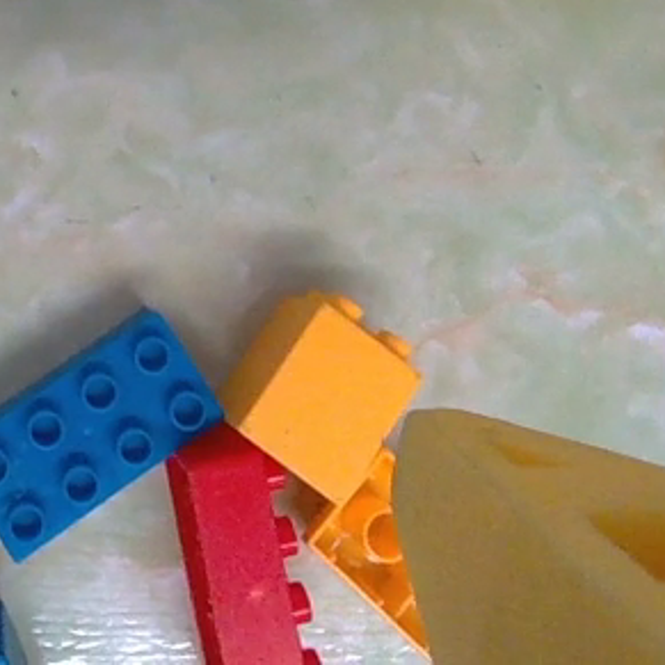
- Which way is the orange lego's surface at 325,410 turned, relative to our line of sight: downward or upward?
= downward
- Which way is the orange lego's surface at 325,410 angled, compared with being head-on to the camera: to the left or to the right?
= to the right
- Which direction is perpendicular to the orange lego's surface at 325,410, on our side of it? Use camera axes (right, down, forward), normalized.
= (0.34, 0.08, -0.94)
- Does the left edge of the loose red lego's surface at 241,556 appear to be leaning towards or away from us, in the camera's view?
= towards us
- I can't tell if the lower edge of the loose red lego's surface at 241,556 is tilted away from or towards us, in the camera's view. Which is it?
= away from us
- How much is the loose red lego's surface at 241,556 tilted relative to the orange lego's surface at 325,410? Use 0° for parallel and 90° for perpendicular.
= 3°
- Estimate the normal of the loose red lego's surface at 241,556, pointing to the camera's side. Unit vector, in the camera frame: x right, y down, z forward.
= (0.30, 0.12, -0.95)
